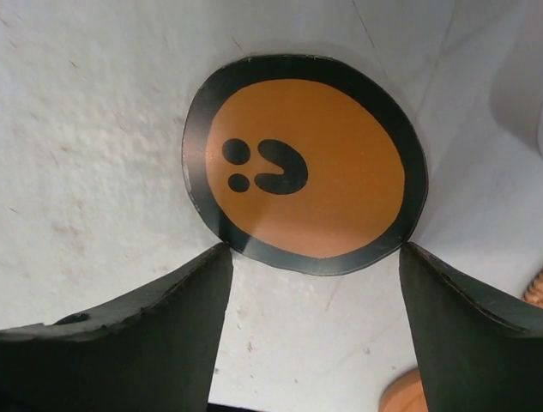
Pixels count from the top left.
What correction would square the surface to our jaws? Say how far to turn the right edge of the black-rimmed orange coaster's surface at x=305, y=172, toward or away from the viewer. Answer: Turn it away from the viewer by 1 degree.
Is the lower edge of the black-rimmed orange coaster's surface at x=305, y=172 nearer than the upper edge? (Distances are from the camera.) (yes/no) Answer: No.
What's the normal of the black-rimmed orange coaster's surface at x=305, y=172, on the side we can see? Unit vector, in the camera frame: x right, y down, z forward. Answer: (-0.12, 0.54, -0.84)
